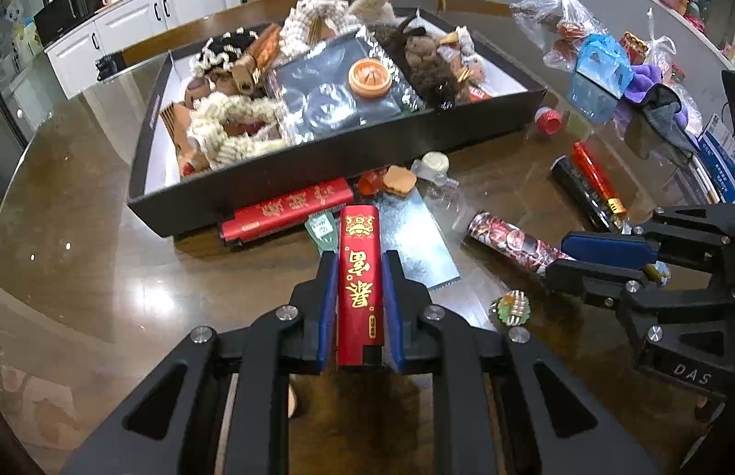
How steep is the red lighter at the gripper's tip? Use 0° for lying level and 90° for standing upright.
1 deg.
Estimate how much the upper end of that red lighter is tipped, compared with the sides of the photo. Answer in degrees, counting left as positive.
-1
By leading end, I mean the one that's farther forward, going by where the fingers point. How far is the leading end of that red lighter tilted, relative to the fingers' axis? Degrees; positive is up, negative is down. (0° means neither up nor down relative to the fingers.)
38
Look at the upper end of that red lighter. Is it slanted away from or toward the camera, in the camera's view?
Away.
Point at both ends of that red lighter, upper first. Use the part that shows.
(360, 205) and (358, 368)
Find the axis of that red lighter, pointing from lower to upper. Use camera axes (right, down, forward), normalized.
[0.00, -0.90, 0.44]
